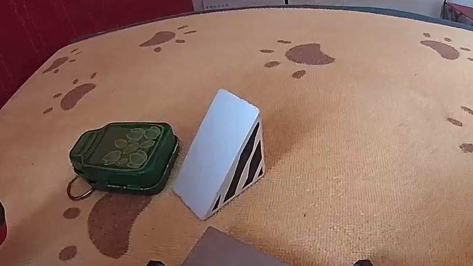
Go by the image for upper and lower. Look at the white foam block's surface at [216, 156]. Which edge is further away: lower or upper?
upper
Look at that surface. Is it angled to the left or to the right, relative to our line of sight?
left
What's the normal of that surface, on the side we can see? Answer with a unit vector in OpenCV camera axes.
x=-0.62, y=-0.20, z=-0.76
